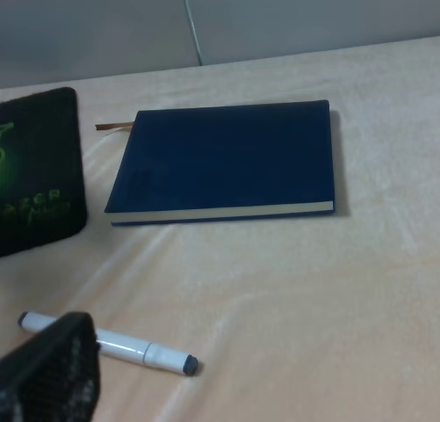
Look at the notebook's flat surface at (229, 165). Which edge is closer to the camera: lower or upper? Lower
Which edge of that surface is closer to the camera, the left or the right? Right
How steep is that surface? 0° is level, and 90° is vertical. 0 degrees
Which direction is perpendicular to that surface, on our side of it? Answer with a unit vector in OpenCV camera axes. [-0.17, -0.68, -0.71]
